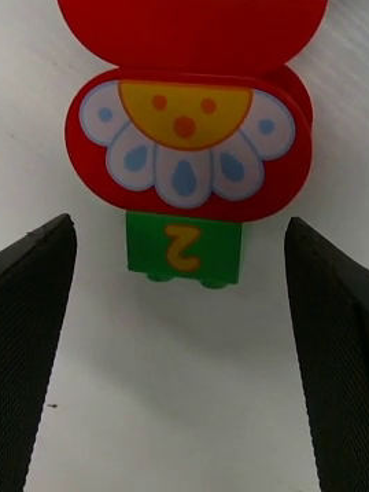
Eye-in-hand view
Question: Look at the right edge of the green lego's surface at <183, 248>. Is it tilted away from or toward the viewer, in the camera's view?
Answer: Toward

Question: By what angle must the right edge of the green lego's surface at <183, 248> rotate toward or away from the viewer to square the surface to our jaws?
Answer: Turn it 9° away from the viewer

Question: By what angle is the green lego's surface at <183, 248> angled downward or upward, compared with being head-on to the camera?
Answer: 31° down

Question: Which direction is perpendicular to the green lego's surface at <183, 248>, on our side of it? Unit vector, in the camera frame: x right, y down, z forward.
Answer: x=-0.19, y=0.50, z=-0.85

